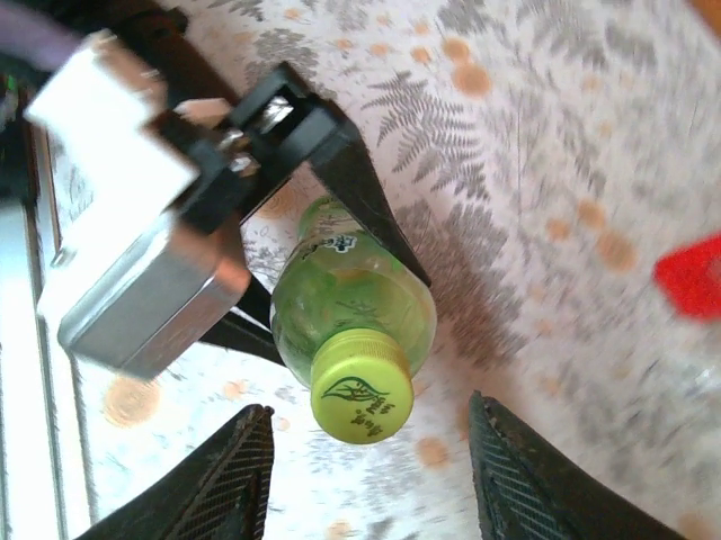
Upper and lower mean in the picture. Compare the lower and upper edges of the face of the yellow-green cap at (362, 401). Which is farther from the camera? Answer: The lower edge
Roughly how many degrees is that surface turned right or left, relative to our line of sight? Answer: 6° right
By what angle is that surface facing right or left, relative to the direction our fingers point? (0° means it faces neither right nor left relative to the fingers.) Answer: 6° right
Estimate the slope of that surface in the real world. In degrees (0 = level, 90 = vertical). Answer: 37°
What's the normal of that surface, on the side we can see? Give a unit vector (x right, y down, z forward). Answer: x=0.08, y=0.27, z=-0.96
